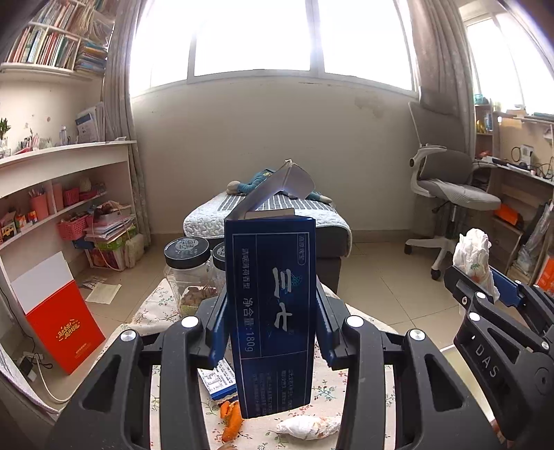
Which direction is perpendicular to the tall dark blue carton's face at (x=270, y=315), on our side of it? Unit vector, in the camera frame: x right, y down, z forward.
[0.18, -0.09, -0.98]
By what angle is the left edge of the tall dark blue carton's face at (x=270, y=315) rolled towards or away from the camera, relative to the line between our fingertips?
towards by 8°
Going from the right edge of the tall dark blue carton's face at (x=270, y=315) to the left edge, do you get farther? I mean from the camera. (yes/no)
no
